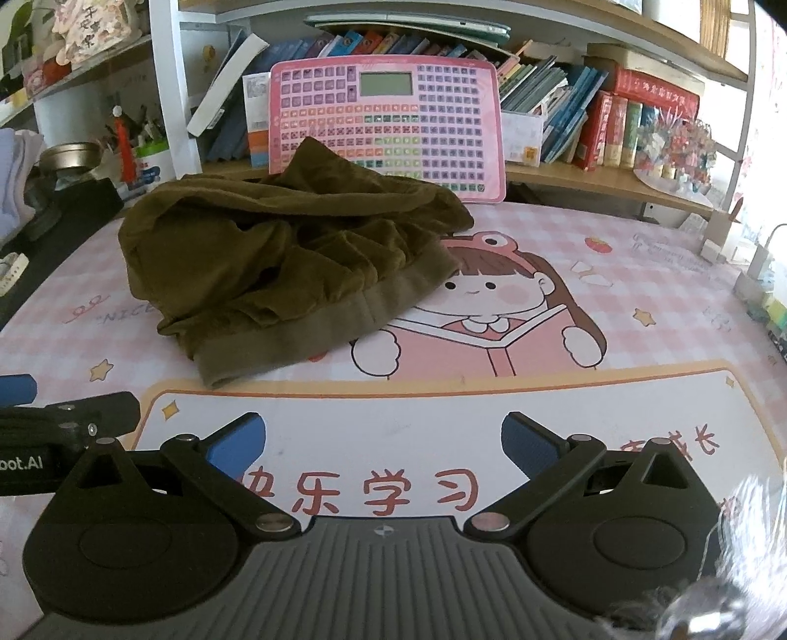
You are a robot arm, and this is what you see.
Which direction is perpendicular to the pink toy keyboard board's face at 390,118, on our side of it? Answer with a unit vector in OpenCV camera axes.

x=0.07, y=0.24, z=-0.97

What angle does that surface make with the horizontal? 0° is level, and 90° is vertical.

64 degrees

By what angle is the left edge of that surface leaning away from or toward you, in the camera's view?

Toward me by 4 degrees

